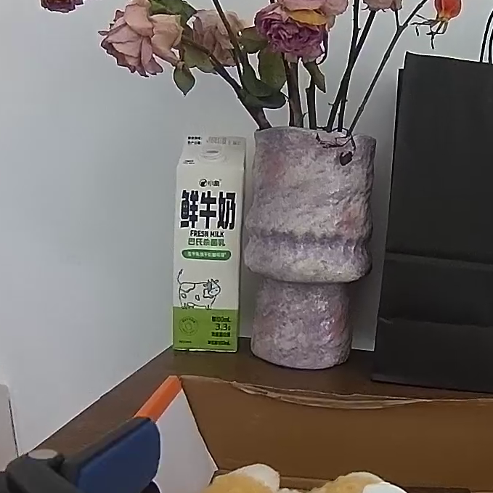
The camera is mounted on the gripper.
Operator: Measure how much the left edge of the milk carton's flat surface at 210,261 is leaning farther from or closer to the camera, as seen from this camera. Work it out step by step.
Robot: Normal (right, down, forward): x=-0.05, y=0.11, z=-0.99
Result: farther by 7°
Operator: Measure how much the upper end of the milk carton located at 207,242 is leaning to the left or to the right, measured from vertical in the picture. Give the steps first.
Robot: Ends: upper 213,135; lower 204,350
Result: right by 2°
